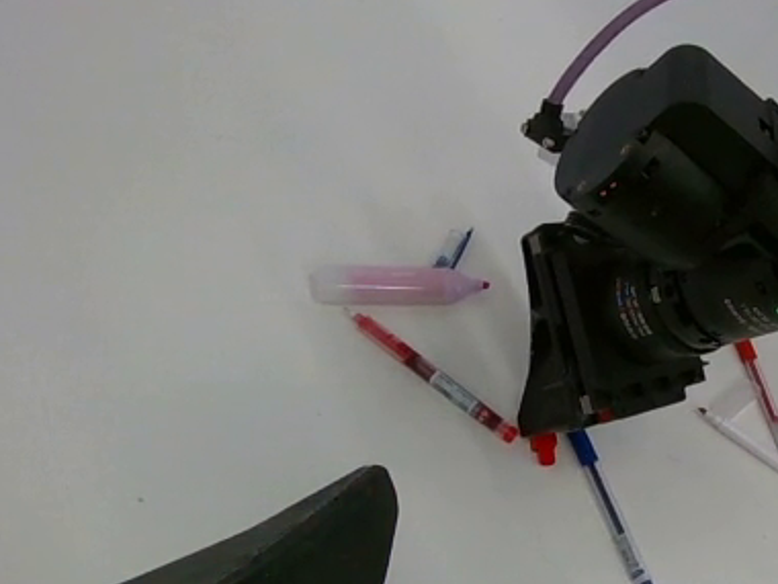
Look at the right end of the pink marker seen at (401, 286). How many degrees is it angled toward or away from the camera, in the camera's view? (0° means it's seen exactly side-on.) 12 degrees away.
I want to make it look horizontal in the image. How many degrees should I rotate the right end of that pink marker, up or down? 0 degrees.
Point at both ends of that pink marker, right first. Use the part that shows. (488, 286) and (310, 285)
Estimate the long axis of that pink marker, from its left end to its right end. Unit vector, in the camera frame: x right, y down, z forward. (0.98, -0.02, 0.18)
